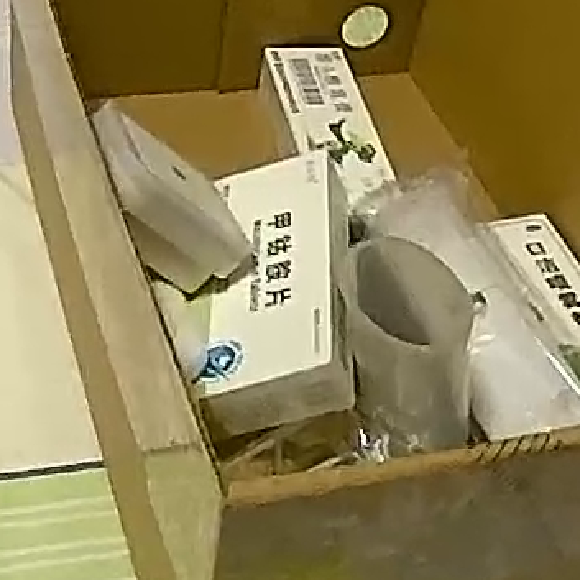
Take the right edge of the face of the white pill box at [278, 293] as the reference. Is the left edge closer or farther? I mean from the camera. Farther.
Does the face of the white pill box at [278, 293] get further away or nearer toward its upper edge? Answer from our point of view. Further away.
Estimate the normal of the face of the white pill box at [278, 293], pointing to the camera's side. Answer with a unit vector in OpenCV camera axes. [-0.33, -0.69, -0.64]
